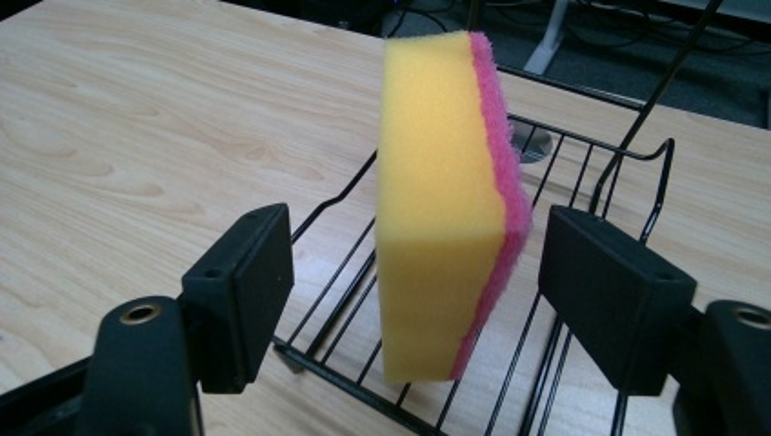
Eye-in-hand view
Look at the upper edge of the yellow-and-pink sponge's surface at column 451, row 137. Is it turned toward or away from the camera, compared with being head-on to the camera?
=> Away from the camera
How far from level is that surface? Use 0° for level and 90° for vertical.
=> 3 degrees
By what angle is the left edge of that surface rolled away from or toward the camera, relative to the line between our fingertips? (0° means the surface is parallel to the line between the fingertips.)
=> 5 degrees away from the camera
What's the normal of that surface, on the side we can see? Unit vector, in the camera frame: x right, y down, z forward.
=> [-0.07, -0.59, -0.80]
